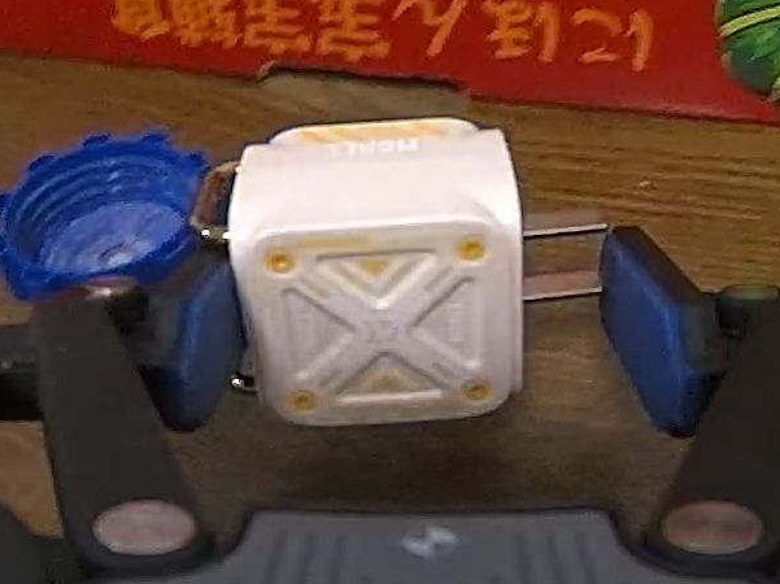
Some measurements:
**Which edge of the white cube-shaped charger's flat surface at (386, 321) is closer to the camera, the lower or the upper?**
Upper.

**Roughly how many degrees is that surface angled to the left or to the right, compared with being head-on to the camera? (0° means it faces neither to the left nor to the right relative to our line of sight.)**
Right by 2°.

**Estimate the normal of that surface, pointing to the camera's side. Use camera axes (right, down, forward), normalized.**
(0.04, 0.54, -0.84)

